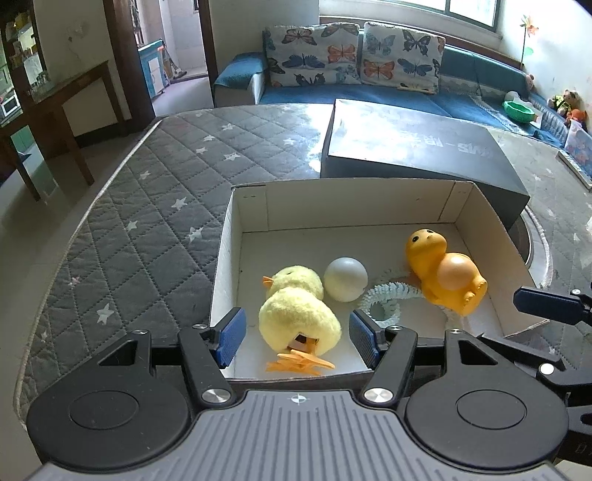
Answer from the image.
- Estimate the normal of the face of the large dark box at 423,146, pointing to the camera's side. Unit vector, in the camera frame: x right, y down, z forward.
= (-0.01, -0.64, -0.77)
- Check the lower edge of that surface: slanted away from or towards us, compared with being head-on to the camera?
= Towards.
